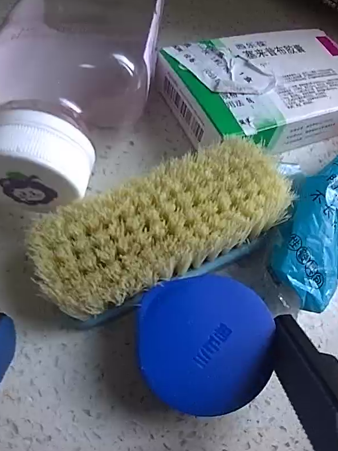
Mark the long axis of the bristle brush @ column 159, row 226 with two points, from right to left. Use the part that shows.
column 282, row 163 and column 36, row 287
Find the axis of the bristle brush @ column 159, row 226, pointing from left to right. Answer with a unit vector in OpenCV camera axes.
[0.87, -0.44, 0.25]
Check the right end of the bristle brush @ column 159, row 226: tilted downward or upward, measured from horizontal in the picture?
upward
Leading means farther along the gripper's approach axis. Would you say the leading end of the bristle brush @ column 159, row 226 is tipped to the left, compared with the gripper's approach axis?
no
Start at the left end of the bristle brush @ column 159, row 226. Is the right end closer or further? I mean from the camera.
further
